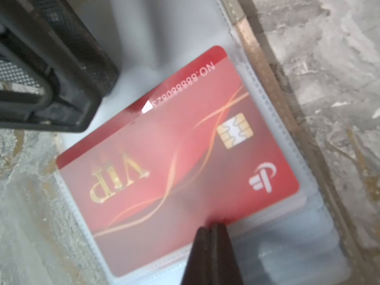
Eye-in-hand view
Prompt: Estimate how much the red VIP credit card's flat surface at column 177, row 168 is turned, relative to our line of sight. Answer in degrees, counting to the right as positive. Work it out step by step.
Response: Normal (right, down, forward): x=-0.32, y=0.20, z=-0.93
Result: -22

